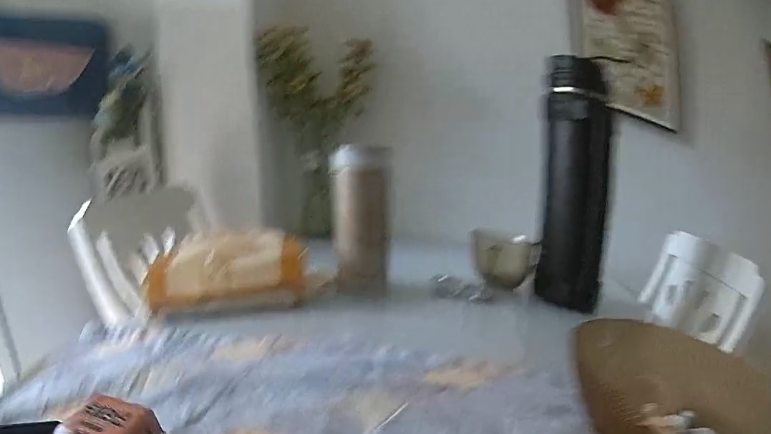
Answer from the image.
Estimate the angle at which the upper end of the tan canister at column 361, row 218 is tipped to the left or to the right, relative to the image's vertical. 0°.
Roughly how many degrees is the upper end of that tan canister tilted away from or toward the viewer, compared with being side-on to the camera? Toward by 5°.
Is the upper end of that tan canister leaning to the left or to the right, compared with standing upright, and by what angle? 0°.
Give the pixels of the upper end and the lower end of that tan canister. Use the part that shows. column 361, row 144 and column 360, row 292
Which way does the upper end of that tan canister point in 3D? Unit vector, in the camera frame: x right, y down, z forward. [0.04, -1.00, -0.08]
